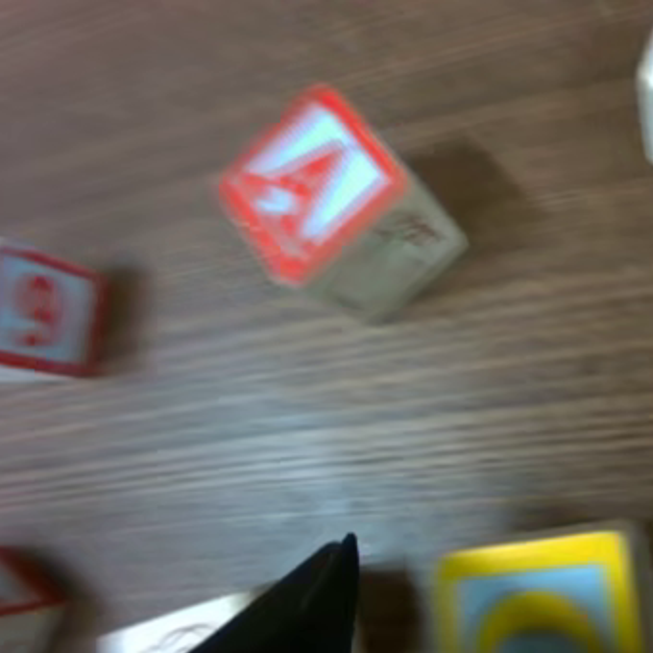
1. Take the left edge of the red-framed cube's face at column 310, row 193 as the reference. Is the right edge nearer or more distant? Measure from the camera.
nearer
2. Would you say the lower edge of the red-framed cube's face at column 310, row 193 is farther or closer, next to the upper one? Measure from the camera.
closer
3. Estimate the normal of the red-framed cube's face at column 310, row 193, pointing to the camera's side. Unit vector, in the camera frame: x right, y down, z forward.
(-0.51, -0.20, -0.84)
